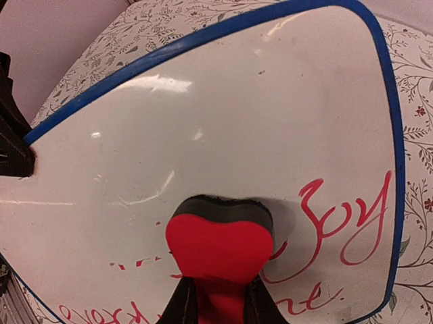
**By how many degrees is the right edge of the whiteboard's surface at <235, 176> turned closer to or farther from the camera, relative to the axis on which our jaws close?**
closer by 3 deg

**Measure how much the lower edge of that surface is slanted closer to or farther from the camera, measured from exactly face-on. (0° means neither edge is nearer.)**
farther by 25 deg

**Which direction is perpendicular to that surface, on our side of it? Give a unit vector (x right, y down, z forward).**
[-0.06, 0.36, -0.93]

